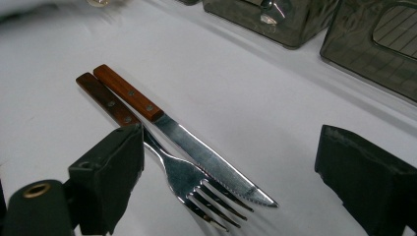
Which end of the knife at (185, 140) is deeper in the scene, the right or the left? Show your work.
Ends: right (273, 212); left (97, 66)
Axis, left to right (right, down, forward): x=0.74, y=0.53, z=-0.41
Result: Left.
